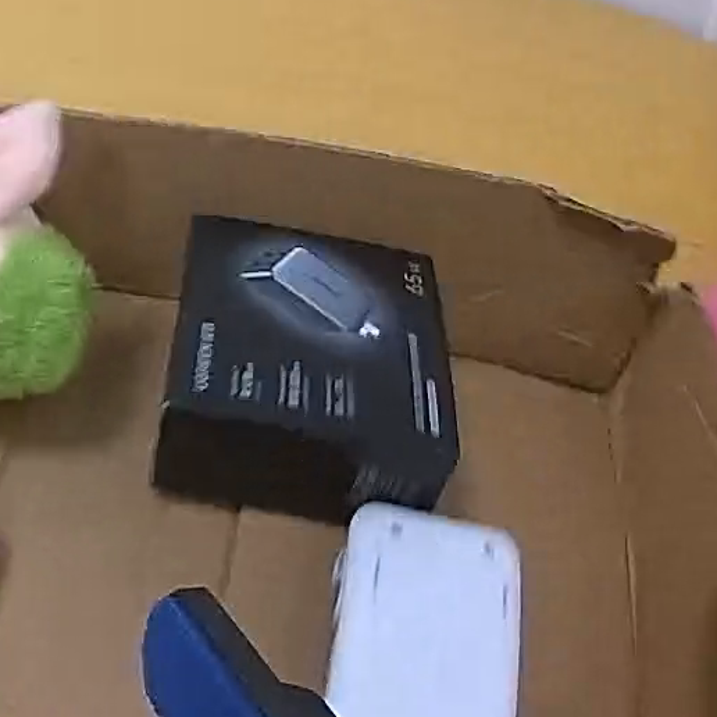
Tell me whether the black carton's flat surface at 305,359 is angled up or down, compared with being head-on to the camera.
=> up
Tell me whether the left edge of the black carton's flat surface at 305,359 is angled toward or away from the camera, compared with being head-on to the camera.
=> toward the camera
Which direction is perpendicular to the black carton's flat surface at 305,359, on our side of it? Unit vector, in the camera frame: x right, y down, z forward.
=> x=0.28, y=-0.67, z=-0.69
